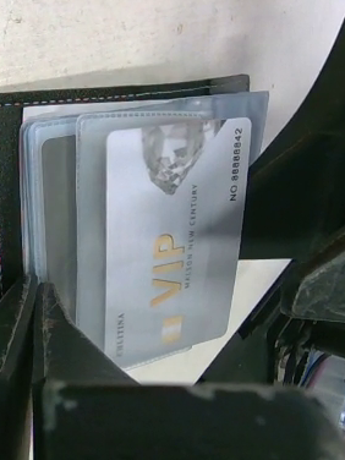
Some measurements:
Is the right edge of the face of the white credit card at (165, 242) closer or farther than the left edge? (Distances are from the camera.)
Farther.

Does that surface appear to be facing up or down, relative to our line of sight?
Down.

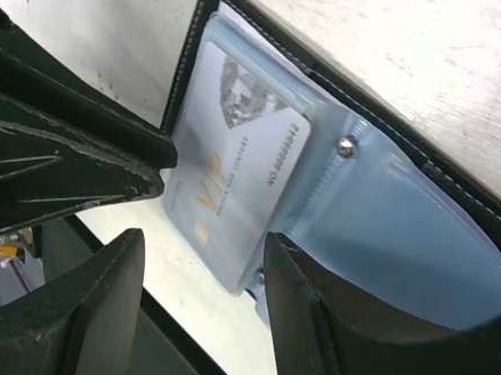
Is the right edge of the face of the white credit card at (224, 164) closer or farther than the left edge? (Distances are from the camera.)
Closer.

